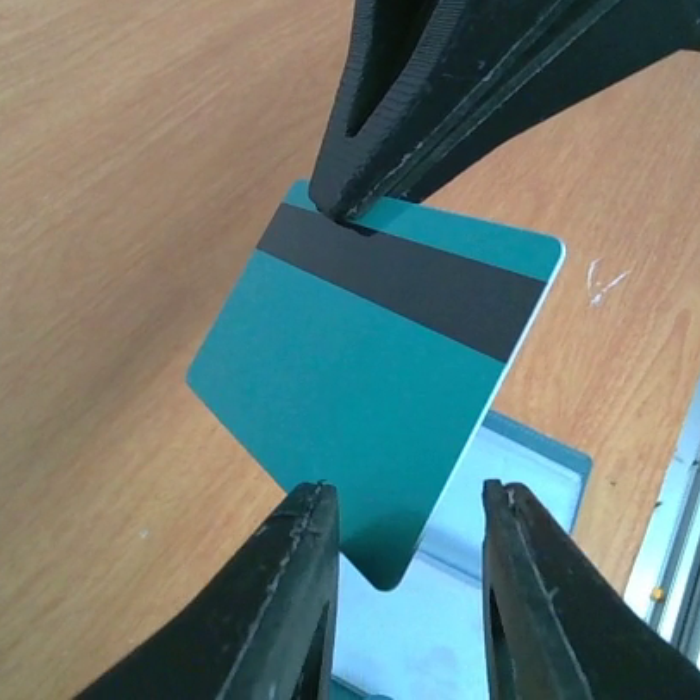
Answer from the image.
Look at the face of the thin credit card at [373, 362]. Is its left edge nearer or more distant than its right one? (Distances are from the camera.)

More distant.

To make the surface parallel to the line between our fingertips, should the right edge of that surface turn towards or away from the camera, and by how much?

Turn it away from the camera by 40°.

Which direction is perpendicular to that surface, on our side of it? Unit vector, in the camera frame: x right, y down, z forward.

(-0.71, -0.30, -0.64)

